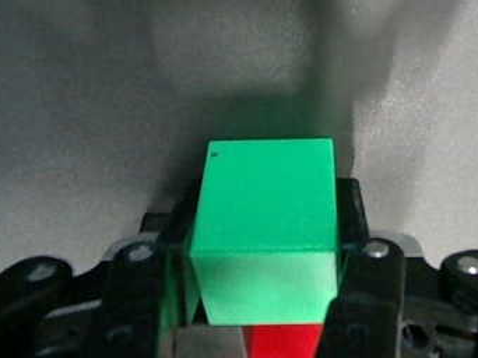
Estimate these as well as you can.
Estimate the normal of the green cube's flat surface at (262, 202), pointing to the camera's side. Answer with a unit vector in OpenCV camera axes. (-0.10, -0.66, -0.75)
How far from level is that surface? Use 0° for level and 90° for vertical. 88 degrees.
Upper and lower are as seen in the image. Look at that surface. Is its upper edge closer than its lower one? No.
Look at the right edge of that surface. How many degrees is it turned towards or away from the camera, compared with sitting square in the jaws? 0 degrees.
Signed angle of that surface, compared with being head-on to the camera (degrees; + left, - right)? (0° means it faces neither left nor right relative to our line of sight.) 5
